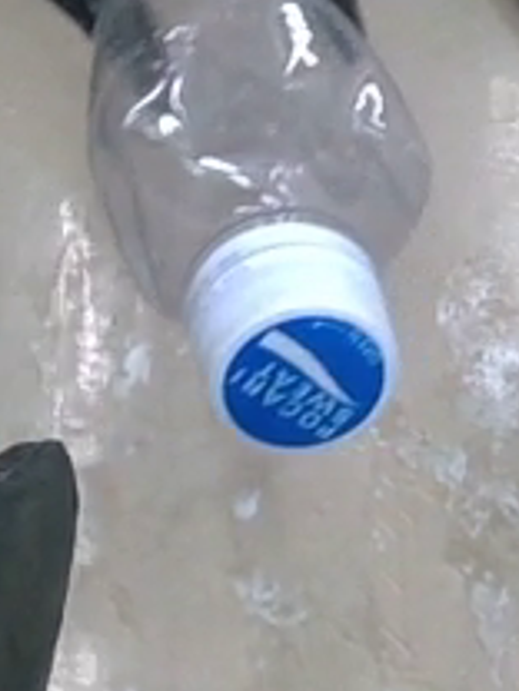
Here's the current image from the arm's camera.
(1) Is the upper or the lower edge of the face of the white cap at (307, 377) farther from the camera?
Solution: the lower edge
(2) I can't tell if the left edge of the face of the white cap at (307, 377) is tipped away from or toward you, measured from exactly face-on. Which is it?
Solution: toward me
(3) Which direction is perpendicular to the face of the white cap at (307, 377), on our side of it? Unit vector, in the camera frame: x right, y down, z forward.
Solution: [0.12, 0.56, -0.82]
